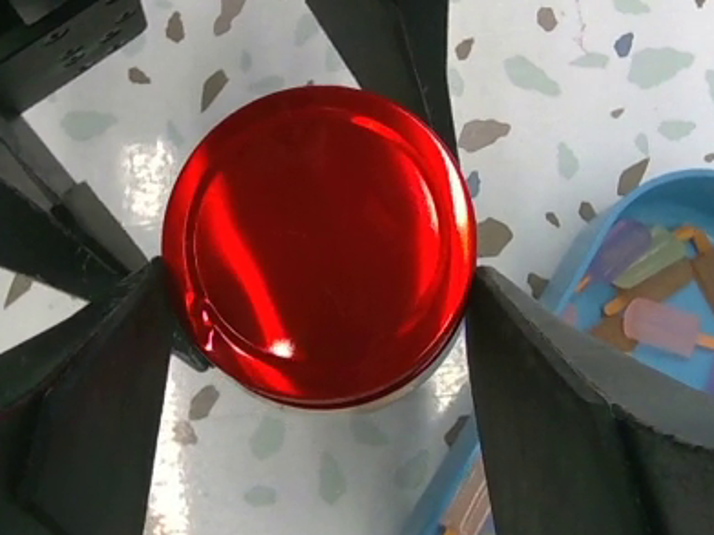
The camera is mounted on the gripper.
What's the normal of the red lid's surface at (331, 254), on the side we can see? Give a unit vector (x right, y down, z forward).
[-0.03, -0.16, -0.99]
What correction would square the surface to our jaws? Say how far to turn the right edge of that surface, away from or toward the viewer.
turn it 4° away from the viewer
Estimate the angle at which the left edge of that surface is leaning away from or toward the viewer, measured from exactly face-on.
4° away
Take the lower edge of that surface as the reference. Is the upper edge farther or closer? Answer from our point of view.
farther
